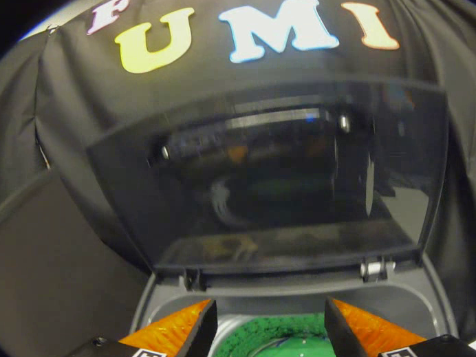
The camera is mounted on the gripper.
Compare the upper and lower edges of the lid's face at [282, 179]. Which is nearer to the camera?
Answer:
The upper edge
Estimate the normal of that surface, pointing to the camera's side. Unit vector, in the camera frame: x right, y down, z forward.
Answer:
(-0.19, 0.38, -0.90)
